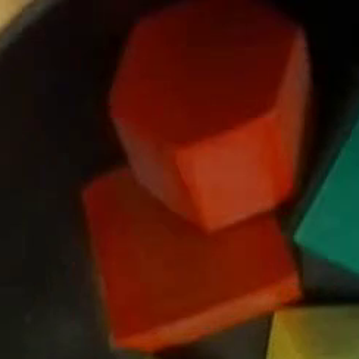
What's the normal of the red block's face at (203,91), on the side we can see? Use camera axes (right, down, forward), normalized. [-0.20, -0.63, -0.75]
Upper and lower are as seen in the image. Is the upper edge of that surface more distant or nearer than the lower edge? More distant
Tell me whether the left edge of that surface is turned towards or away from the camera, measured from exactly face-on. Away
